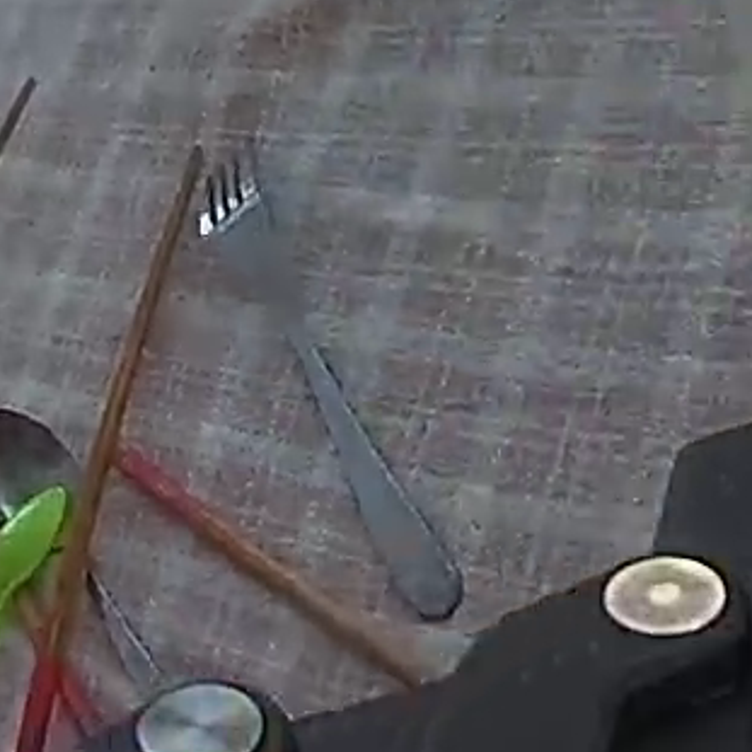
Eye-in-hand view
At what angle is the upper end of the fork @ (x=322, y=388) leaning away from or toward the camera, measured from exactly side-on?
away by 40°

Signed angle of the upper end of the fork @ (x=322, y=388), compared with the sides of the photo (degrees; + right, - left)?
-27

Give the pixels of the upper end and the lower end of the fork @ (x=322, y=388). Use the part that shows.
(x=208, y=151) and (x=449, y=617)

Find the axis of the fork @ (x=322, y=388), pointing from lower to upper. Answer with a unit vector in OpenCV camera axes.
[-0.38, -0.69, 0.62]

